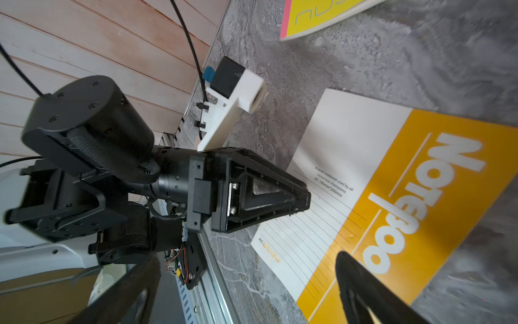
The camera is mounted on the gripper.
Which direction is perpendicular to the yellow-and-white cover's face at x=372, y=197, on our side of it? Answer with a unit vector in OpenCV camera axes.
[-0.68, -0.14, -0.72]
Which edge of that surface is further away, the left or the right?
left
